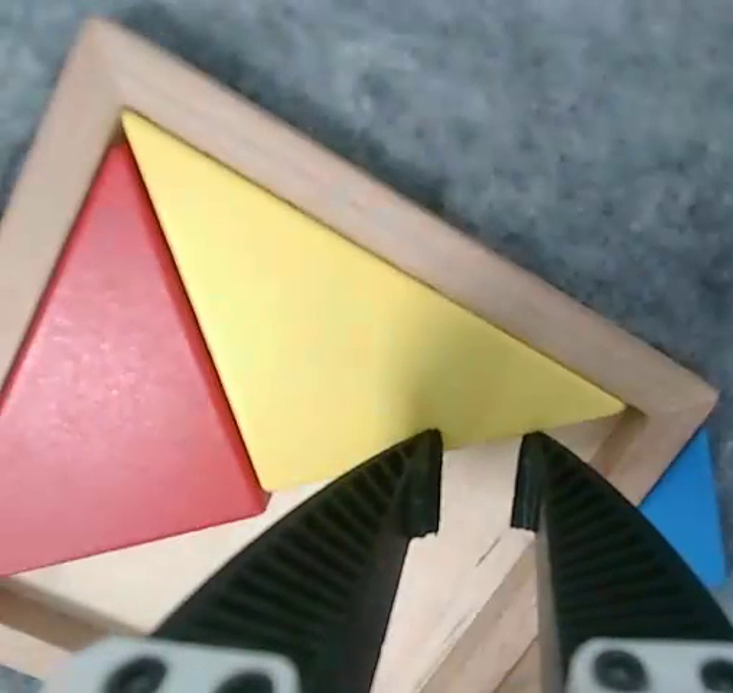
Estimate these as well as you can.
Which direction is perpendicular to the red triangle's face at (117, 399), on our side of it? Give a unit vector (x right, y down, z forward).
x=-0.14, y=0.35, z=-0.93
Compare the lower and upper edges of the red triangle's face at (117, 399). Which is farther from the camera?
Lower
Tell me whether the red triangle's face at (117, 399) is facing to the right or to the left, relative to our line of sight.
Left
